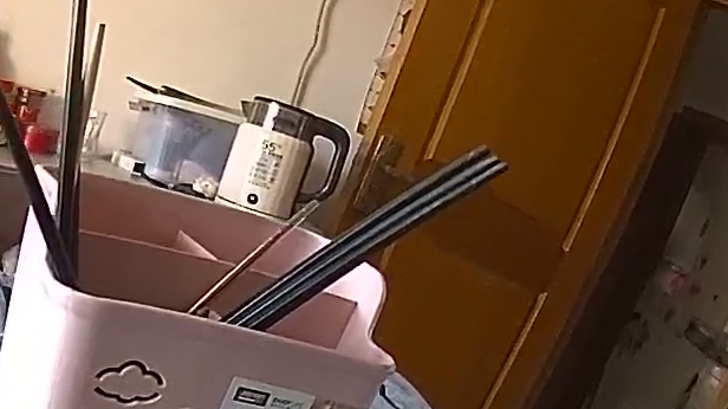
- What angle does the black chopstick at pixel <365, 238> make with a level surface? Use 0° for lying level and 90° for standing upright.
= 59°
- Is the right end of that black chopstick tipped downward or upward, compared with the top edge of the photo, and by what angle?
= Upward by 35°
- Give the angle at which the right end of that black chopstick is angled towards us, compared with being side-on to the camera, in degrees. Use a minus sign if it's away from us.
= -5
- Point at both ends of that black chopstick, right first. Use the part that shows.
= <496, 151> and <235, 332>
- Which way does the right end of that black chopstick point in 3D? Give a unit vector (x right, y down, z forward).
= (0.79, -0.60, 0.11)
